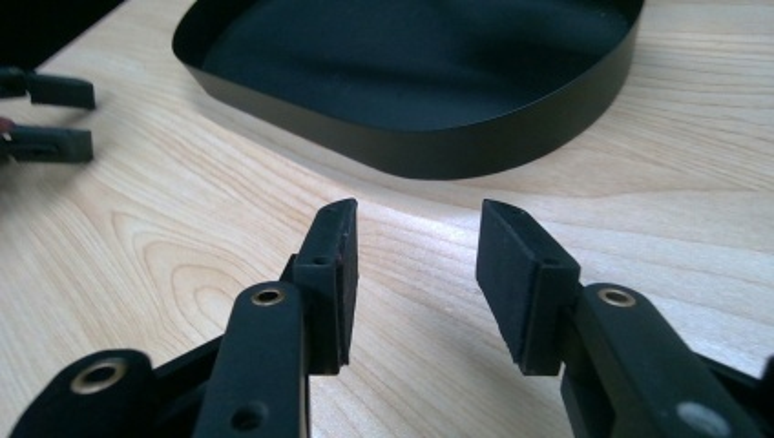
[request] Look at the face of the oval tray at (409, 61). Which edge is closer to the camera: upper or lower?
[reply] the lower edge
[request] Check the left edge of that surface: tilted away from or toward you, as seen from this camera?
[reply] away from me
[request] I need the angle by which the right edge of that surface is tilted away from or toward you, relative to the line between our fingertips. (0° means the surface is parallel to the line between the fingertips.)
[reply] 18° toward me
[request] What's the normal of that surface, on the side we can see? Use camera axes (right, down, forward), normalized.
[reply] (-0.31, -0.53, -0.79)
